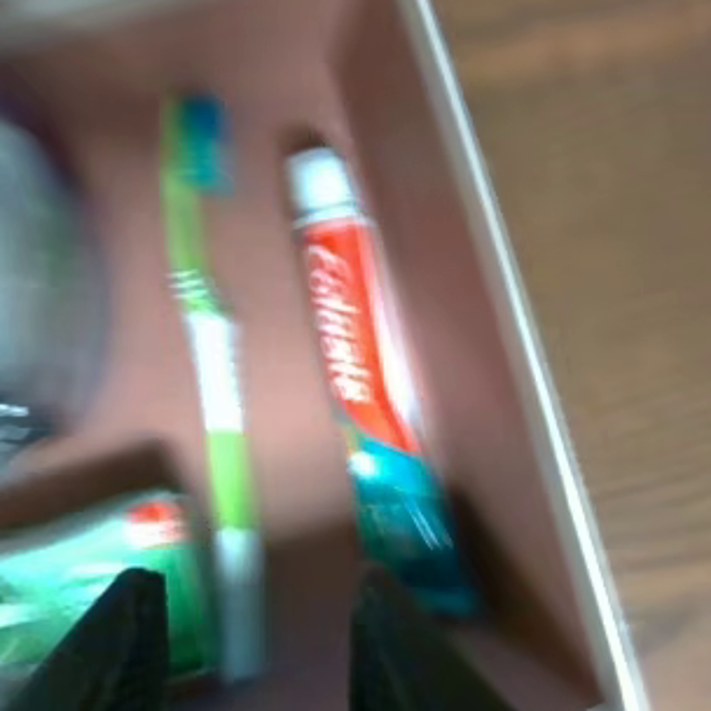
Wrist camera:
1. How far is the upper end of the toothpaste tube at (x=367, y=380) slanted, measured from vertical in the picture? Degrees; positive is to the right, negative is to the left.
-14
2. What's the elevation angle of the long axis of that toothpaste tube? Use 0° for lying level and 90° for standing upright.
2 degrees
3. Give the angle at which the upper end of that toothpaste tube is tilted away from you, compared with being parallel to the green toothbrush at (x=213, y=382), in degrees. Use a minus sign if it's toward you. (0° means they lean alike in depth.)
0
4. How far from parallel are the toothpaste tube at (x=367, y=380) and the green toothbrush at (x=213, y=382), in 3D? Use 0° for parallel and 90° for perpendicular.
5 degrees
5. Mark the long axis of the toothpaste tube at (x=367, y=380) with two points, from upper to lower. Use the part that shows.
(x=308, y=151) and (x=428, y=623)
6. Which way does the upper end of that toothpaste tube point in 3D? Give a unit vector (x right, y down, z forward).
x=-0.24, y=-0.97, z=0.01
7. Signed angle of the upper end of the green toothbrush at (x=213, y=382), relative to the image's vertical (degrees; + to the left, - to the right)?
9
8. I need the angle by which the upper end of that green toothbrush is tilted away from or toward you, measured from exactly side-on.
0 degrees
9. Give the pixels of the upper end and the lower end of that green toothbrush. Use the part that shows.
(x=169, y=98) and (x=259, y=677)
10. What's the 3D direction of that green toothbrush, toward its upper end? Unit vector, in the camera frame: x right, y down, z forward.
x=-0.16, y=-0.99, z=0.01
